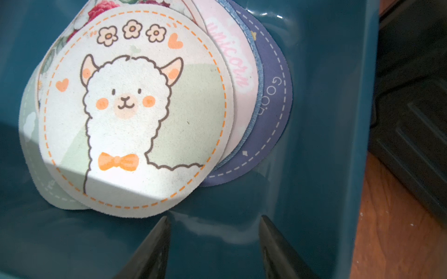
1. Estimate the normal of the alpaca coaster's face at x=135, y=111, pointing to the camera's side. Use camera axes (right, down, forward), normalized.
[-0.03, -0.10, -0.99]
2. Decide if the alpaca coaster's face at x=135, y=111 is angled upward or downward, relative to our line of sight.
Upward
